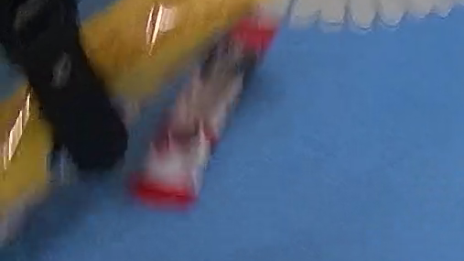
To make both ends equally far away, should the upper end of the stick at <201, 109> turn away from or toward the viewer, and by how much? Turn it 45 degrees toward the viewer.
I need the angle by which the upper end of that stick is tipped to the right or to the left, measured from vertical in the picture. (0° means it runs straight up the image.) 27 degrees to the right.
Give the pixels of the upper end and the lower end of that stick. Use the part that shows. <257, 12> and <154, 211>
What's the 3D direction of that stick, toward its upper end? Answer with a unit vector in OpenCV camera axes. x=0.32, y=-0.65, z=0.69
